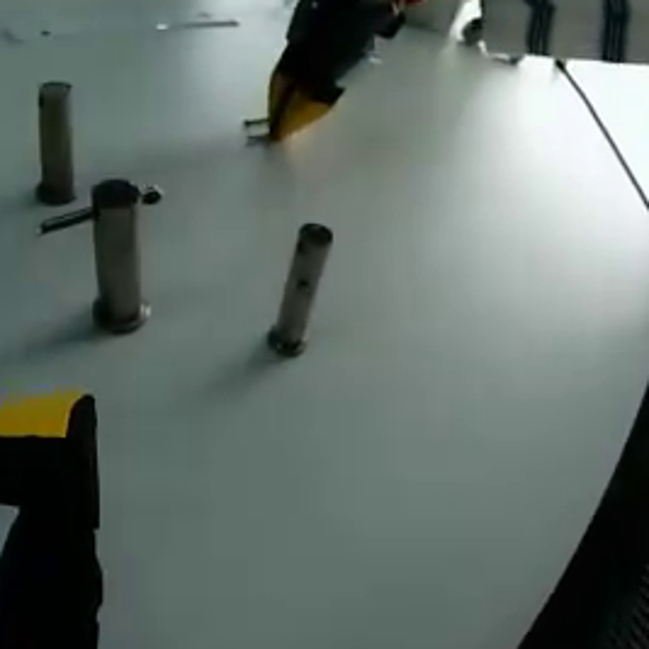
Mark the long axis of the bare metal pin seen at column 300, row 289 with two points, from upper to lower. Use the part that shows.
column 319, row 224 and column 282, row 354
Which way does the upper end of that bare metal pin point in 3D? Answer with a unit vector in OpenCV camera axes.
(0.23, -0.65, -0.73)
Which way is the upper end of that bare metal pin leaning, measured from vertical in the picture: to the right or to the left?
Right.
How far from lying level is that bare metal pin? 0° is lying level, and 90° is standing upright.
89°.
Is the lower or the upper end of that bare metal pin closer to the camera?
Upper.
